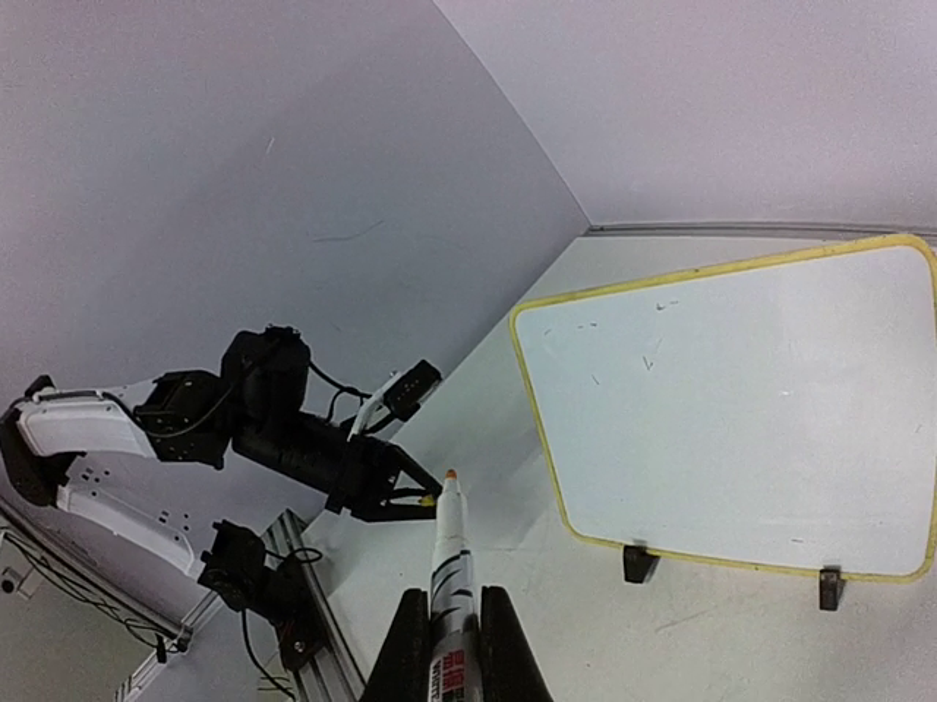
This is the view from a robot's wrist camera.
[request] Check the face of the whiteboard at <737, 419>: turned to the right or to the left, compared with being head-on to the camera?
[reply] to the left
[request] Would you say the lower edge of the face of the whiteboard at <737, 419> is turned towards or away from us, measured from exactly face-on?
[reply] away from us
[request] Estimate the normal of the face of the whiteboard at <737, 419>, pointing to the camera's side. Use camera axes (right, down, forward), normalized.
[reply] (-0.69, 0.34, -0.64)
